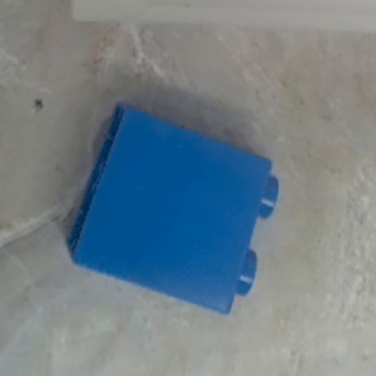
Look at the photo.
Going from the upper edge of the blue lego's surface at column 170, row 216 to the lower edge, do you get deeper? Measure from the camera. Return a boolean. True
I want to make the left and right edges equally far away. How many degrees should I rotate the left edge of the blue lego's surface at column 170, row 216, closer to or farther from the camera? Turn it 11 deg farther from the camera.
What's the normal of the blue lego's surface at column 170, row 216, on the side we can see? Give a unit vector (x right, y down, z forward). x=0.21, y=0.14, z=-0.97
